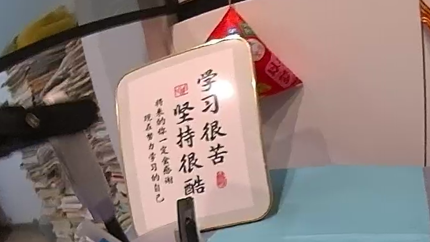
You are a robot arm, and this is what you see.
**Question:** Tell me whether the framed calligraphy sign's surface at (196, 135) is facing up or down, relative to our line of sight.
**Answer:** up

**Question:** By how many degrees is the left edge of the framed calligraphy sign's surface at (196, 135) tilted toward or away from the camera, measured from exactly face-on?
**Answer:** away by 21 deg

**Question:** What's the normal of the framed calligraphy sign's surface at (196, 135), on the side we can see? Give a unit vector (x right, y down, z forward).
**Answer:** (-0.30, -0.18, -0.94)

